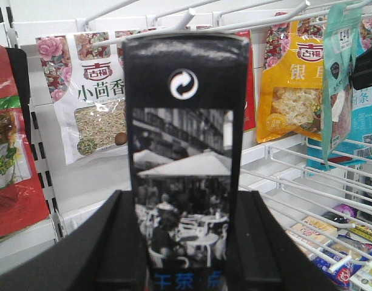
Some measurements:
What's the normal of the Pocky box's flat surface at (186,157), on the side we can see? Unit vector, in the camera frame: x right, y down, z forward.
(0.02, 0.35, -0.94)
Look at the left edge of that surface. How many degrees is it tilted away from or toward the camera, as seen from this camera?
Toward the camera by 2 degrees
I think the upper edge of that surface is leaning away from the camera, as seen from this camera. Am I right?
No
